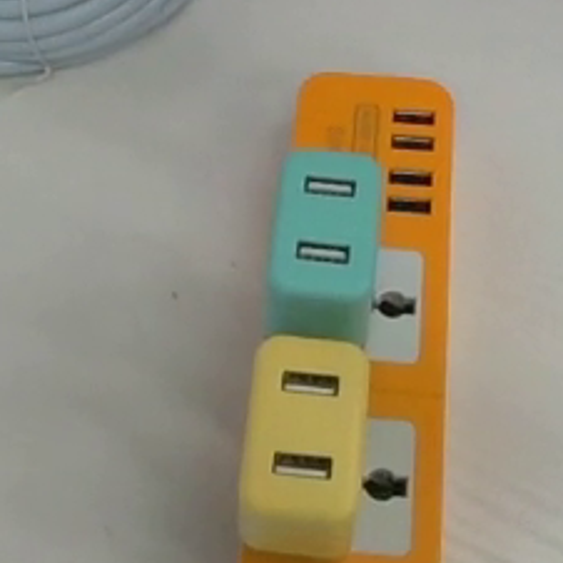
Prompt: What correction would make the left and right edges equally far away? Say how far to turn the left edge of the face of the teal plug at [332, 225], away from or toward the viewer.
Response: Turn it away from the viewer by 3°.

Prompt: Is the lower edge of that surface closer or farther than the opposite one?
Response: Closer.

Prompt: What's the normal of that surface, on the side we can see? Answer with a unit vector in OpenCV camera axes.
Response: [0.01, -0.42, -0.91]

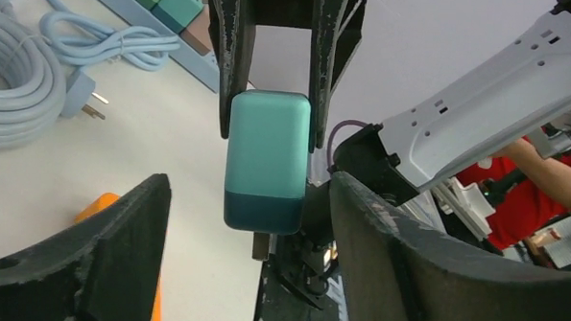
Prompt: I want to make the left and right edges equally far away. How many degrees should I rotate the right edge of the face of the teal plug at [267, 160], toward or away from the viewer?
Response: Turn it away from the viewer by 5°.

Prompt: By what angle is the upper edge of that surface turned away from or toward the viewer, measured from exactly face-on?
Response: Toward by 8°.

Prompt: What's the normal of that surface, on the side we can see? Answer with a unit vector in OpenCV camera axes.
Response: [-0.04, 0.13, -0.99]

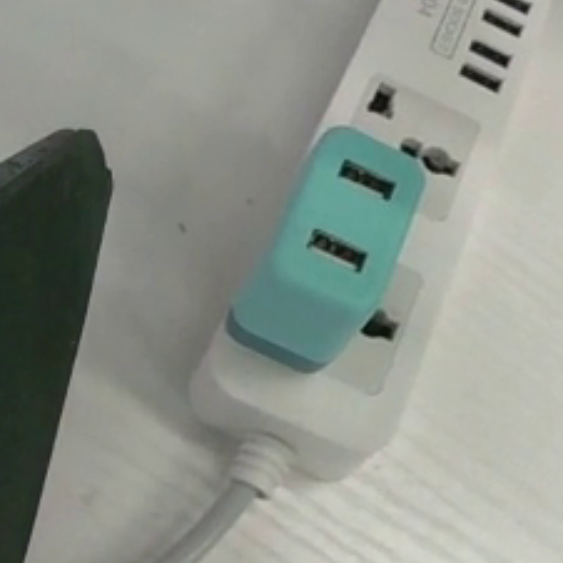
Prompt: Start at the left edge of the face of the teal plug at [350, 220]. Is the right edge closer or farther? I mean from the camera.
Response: Farther.

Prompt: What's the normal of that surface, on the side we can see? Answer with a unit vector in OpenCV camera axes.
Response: [0.23, -0.32, -0.92]

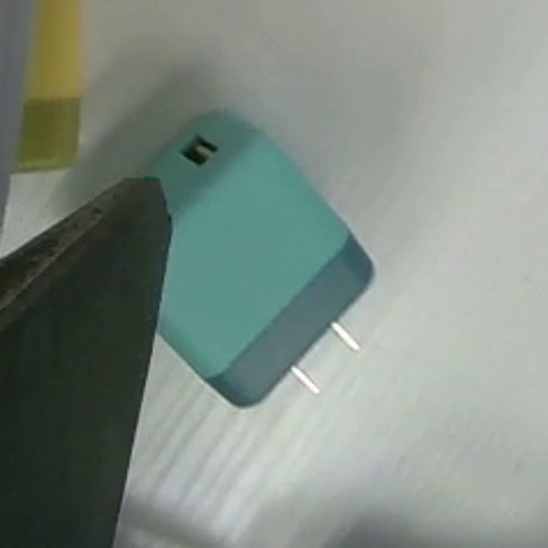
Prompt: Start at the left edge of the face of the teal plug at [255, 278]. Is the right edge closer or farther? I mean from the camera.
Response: Farther.

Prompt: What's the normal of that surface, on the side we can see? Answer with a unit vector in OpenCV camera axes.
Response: [0.45, 0.27, -0.85]

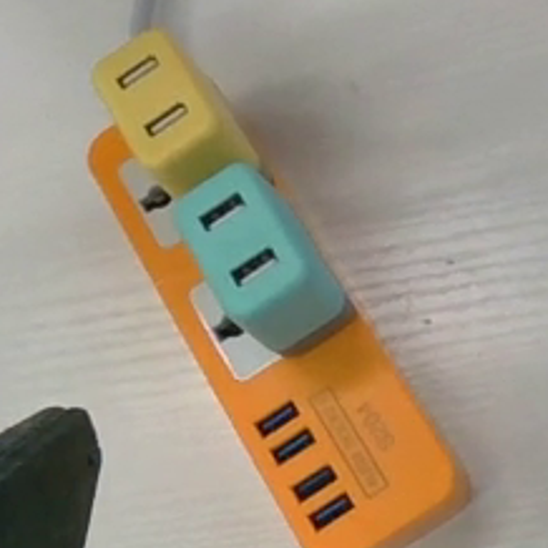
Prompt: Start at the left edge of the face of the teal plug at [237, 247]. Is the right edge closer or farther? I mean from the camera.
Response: Closer.

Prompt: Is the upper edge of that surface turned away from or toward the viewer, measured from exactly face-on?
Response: Away.

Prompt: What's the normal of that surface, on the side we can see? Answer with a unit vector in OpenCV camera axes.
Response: [-0.32, -0.28, -0.90]

